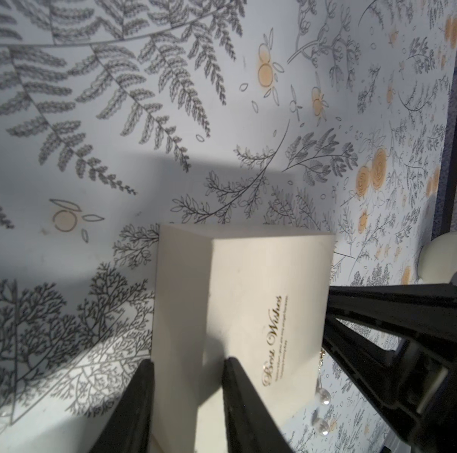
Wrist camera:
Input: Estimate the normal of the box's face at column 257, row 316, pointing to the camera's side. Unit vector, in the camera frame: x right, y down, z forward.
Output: [0.72, 0.15, -0.68]
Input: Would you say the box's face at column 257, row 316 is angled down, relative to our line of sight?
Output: yes
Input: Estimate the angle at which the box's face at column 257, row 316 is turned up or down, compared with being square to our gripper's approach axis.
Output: 16 degrees up
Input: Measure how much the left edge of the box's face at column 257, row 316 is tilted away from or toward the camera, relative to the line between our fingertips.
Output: 36 degrees toward the camera
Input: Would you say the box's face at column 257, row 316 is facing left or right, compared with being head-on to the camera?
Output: right
